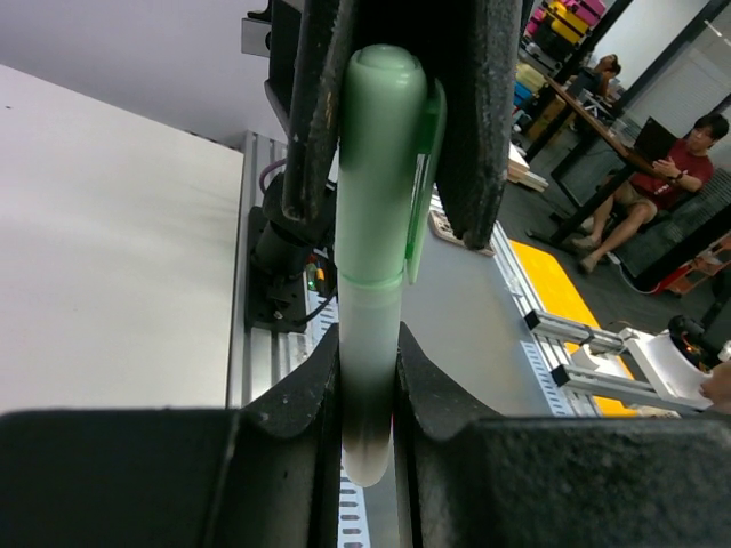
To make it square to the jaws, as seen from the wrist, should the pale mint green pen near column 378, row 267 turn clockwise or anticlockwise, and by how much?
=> turn it anticlockwise by 4 degrees
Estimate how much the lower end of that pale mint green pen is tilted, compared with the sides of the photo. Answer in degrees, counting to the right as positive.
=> -5
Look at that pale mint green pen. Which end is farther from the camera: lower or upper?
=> the lower end
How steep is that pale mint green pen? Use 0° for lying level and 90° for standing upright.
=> 64 degrees
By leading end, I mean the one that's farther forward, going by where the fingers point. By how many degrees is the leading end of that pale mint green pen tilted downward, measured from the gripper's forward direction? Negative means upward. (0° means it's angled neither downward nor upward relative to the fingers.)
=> -73
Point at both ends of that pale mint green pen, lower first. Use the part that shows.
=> column 358, row 485 and column 397, row 46
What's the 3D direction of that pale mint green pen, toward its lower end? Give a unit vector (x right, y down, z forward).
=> x=-0.06, y=0.83, z=0.55
